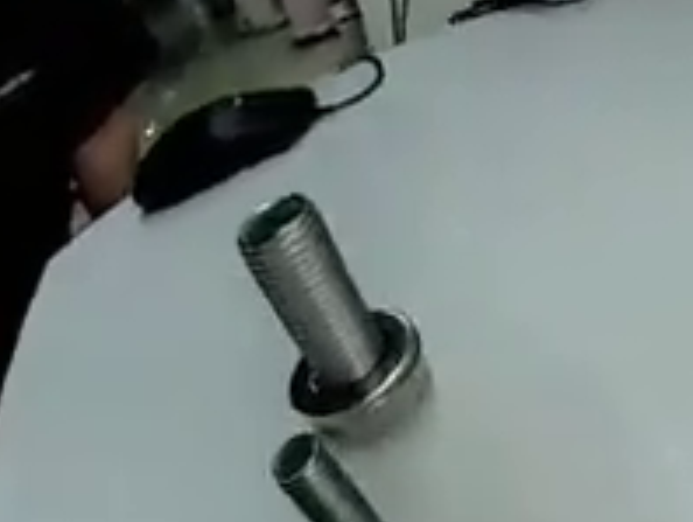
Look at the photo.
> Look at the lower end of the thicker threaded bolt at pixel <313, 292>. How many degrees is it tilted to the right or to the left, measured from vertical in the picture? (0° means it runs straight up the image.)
right by 29 deg
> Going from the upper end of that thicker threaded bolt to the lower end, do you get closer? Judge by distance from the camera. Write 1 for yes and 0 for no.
0
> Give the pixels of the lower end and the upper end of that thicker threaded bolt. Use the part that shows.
<362, 381> and <266, 204>
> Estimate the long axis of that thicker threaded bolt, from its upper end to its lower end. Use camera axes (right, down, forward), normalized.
(0.40, 0.78, 0.49)
